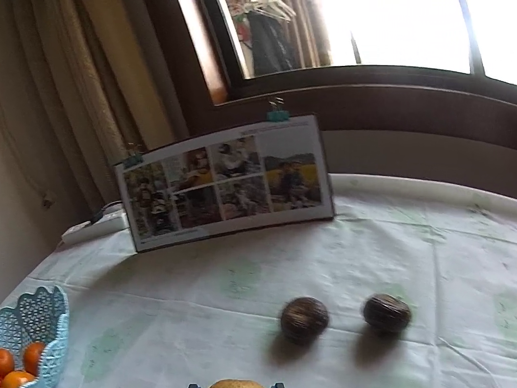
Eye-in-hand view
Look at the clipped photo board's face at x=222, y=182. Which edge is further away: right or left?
left

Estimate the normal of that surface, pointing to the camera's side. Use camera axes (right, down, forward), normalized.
x=-0.11, y=0.05, z=-0.99

